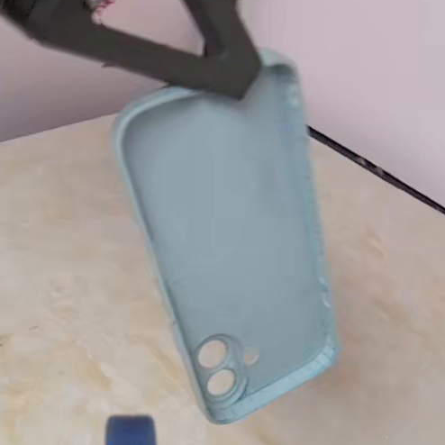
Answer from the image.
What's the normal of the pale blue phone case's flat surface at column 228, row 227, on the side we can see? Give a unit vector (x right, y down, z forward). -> [0.37, 0.35, -0.86]
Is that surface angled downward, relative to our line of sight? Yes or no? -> yes
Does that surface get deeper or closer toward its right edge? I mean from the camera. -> deeper
